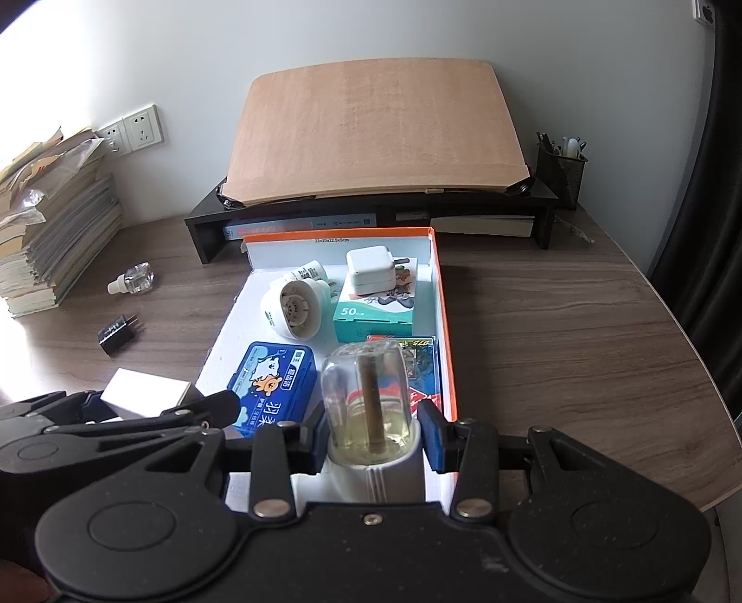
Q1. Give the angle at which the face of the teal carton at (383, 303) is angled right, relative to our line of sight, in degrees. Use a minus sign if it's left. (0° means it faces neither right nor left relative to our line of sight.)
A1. -4

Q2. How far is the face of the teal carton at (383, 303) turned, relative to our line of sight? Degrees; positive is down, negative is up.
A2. -48

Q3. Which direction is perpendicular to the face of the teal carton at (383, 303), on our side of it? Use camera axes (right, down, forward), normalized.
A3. [-0.08, -0.75, -0.66]

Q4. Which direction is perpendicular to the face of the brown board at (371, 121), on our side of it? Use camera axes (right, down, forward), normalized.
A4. [-0.08, -0.24, -0.97]

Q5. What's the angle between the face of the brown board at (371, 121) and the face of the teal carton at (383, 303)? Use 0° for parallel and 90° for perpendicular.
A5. 34 deg

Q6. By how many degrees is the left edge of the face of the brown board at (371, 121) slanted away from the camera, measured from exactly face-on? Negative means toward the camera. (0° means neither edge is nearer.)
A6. 7

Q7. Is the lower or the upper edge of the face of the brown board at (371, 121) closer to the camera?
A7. Lower

